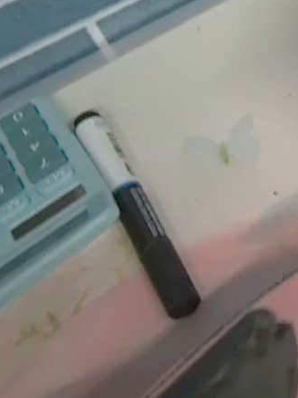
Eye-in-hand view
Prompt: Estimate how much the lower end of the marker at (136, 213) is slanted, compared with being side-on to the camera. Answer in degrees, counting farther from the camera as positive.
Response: -34

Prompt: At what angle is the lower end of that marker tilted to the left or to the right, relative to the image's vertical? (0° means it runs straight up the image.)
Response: 26° right

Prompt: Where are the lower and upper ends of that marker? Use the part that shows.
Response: (187, 315) and (85, 111)

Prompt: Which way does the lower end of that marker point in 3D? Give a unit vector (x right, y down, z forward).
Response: (0.40, 0.73, -0.56)

